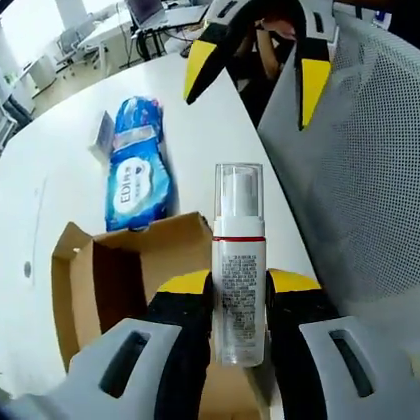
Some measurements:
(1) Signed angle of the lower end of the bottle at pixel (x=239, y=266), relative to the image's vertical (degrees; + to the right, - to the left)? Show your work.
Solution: Ends: lower (x=240, y=366); upper (x=239, y=164)
Result: 0
